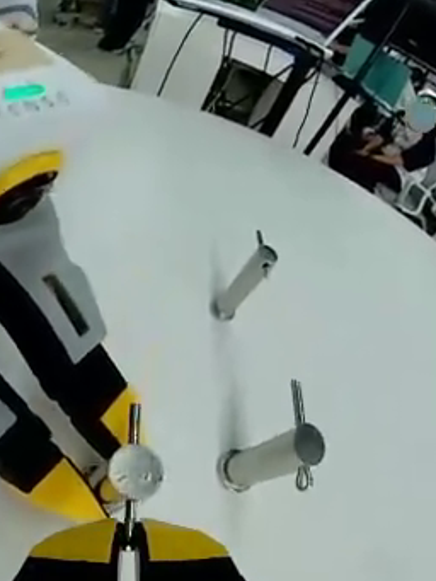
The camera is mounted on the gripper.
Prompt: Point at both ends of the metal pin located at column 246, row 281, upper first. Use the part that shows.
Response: column 275, row 245 and column 215, row 316

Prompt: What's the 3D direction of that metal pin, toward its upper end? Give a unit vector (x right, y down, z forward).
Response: x=0.46, y=-0.58, z=-0.67

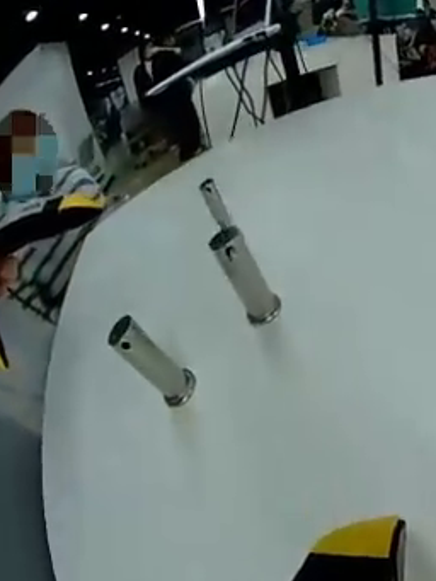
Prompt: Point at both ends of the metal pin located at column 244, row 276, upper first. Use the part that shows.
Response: column 220, row 230 and column 271, row 321

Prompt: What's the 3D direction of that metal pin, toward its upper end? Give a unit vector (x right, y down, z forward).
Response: x=-0.48, y=-0.67, z=-0.57

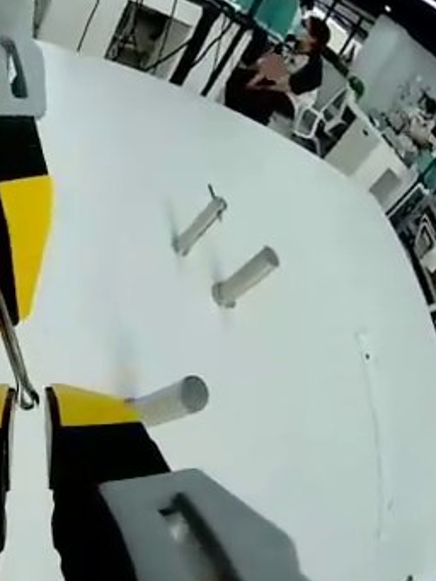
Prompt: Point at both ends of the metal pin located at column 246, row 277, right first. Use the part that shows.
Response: column 275, row 252 and column 216, row 301

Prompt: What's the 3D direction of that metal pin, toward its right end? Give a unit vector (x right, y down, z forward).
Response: x=0.63, y=-0.48, z=-0.61

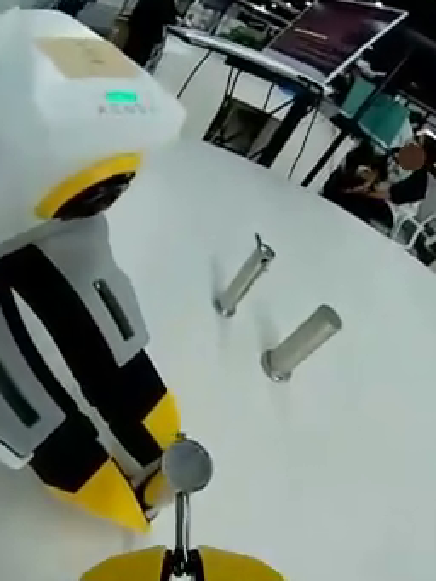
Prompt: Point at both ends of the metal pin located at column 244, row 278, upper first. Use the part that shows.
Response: column 270, row 245 and column 219, row 312

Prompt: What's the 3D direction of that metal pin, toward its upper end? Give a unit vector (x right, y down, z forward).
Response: x=0.46, y=-0.65, z=-0.60

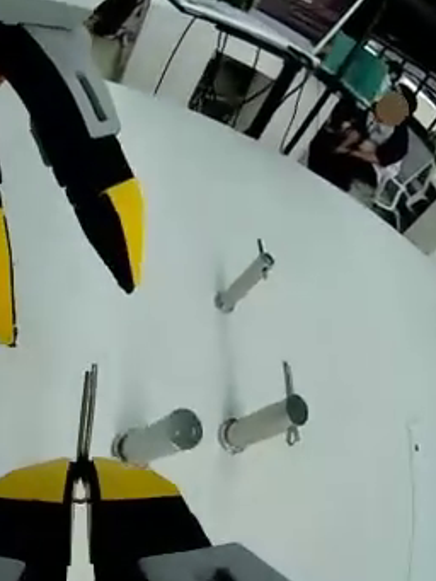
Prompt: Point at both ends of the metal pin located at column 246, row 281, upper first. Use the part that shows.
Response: column 273, row 253 and column 219, row 308

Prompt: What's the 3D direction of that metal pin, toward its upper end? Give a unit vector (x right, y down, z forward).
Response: x=0.53, y=-0.54, z=-0.65

